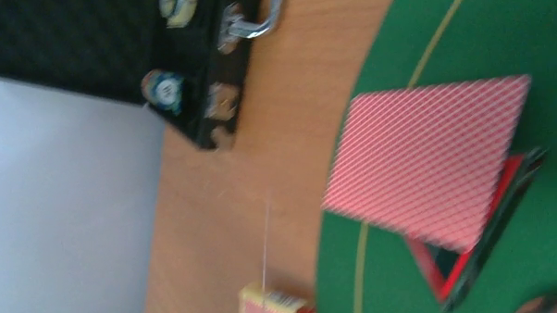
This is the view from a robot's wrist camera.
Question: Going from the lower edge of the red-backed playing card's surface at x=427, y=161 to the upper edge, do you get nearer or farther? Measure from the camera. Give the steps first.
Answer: Normal (right, down, forward): x=-0.81, y=-0.26, z=-0.53
Result: farther

